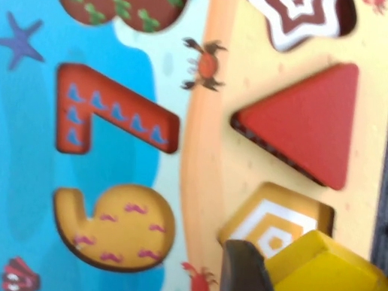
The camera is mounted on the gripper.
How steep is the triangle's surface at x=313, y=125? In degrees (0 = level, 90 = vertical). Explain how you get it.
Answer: Normal (right, down, forward): (0.07, 0.10, -0.99)
Up: (0.04, 0.12, -0.99)
Result: 2 degrees
